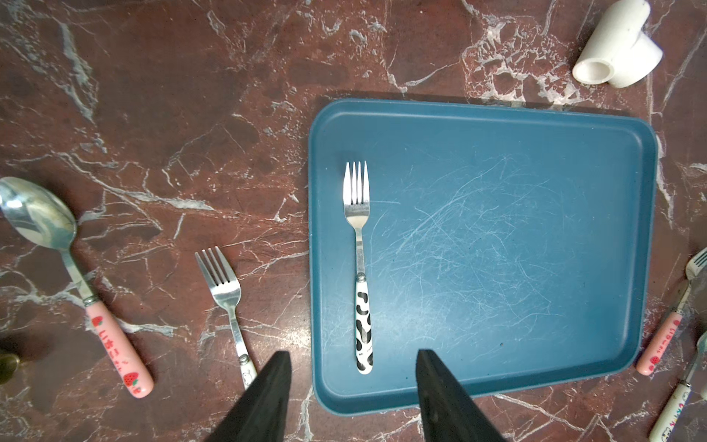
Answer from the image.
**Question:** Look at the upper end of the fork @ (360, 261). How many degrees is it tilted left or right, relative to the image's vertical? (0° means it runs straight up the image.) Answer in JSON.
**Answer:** {"direction": "left", "degrees": 3}

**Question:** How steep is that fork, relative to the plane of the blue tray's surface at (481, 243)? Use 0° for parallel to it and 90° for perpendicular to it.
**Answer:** 5°

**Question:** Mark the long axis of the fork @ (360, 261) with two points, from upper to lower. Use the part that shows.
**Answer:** (355, 161) and (365, 374)

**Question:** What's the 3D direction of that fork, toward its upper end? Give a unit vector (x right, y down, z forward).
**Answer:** x=-0.05, y=-1.00, z=-0.01

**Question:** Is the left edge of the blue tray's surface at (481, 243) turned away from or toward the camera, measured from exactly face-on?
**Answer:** toward

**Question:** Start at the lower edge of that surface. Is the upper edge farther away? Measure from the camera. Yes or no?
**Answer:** no

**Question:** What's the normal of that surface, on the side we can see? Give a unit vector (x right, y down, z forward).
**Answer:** x=0.18, y=0.08, z=-0.98

